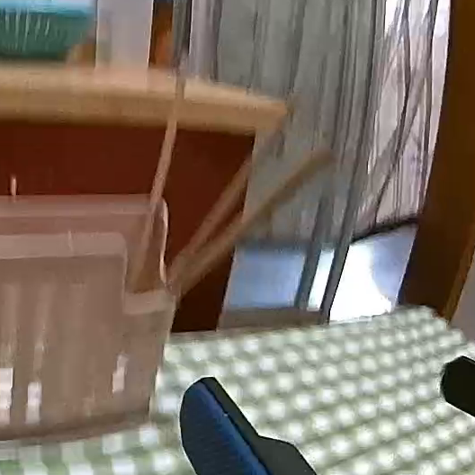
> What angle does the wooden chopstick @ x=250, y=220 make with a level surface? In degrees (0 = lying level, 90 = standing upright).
52°
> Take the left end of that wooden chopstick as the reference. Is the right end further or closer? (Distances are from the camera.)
Closer
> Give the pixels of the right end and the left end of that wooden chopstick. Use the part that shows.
x=328, y=148 and x=169, y=290
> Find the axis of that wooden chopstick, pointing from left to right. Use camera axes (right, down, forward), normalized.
(0.75, -0.63, -0.20)
